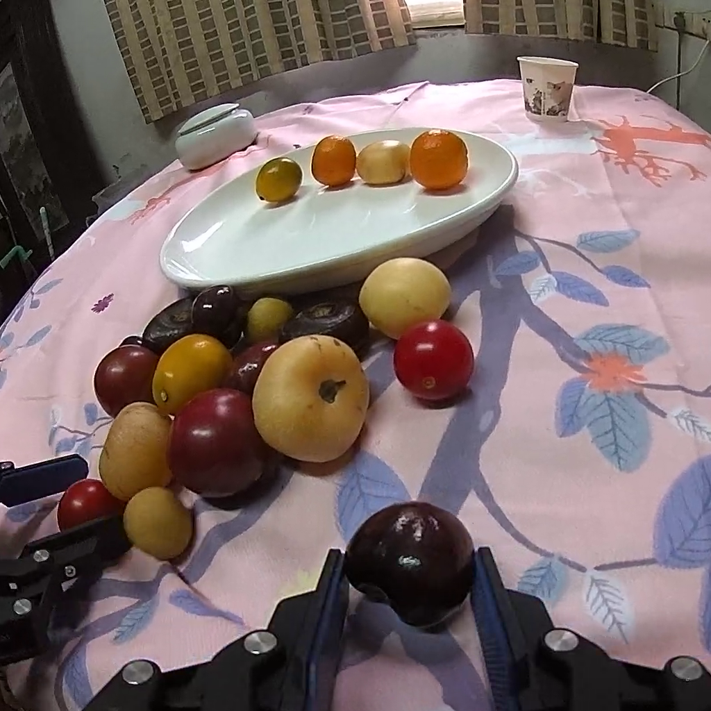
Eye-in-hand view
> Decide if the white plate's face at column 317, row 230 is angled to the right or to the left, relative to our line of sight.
left
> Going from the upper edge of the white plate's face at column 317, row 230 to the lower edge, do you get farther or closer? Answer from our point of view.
closer
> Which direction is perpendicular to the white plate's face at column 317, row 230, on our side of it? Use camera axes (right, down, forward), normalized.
(-0.25, -0.70, -0.67)
